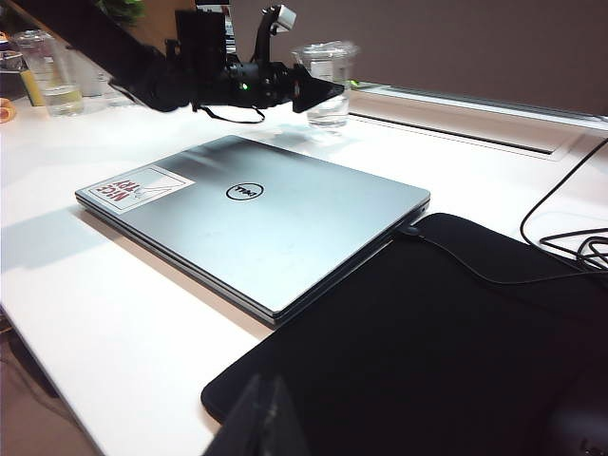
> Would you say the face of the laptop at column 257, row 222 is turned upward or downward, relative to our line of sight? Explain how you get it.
Normal (right, down, forward): (-0.06, -0.85, -0.53)
Result: Upward
